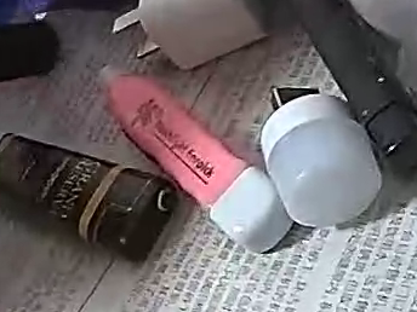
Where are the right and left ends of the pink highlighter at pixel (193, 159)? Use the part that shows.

(282, 239) and (107, 78)

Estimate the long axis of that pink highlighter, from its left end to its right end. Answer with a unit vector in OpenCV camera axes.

x=0.53, y=0.47, z=-0.71

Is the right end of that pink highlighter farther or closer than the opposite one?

Closer.

